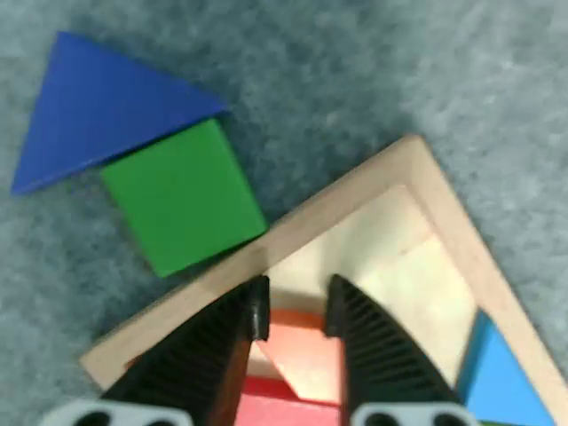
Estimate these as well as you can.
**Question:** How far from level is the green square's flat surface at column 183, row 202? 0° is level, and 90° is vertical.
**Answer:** 1 degree

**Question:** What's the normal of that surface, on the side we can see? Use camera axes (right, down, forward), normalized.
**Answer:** [0.02, 0.20, -0.98]

